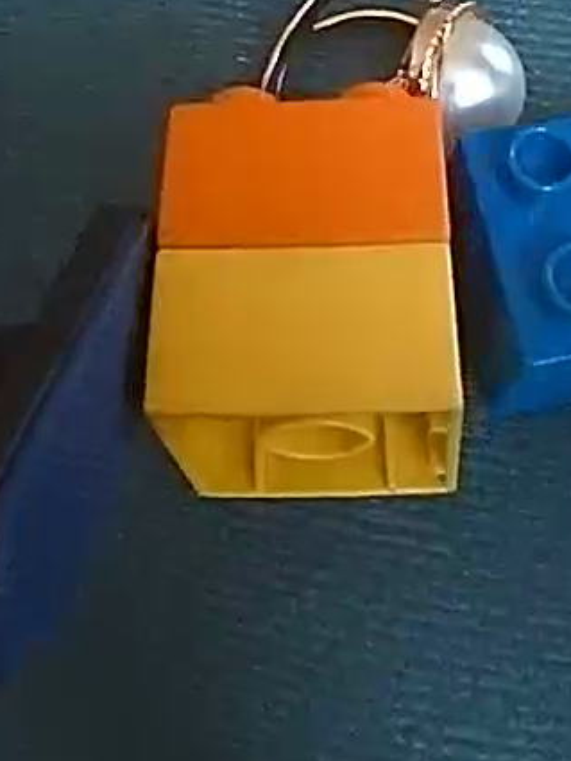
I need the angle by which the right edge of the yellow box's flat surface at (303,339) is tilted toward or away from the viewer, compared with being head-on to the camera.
7° toward
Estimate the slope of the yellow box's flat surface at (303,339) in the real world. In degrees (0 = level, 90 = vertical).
3°
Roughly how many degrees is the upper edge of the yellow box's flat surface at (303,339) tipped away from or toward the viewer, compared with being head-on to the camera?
21° away
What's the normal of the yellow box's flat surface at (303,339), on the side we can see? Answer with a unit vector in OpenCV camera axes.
[-0.13, -0.33, -0.94]
